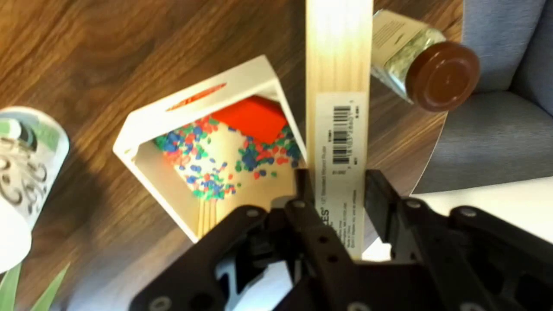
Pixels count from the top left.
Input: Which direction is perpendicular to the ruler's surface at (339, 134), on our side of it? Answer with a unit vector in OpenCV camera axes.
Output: x=0.00, y=0.22, z=-0.98
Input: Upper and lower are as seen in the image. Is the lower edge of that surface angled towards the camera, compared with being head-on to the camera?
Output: No
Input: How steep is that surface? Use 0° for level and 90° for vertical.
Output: 24 degrees
